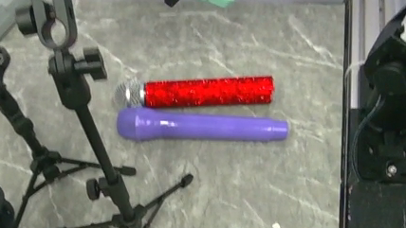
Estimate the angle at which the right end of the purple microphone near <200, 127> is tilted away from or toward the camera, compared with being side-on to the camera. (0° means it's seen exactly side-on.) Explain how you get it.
Ends: right <288, 131>; left <117, 122>
Axis, left to right (right, down, forward): [1.00, 0.06, -0.01]
Result: toward the camera by 1 degree
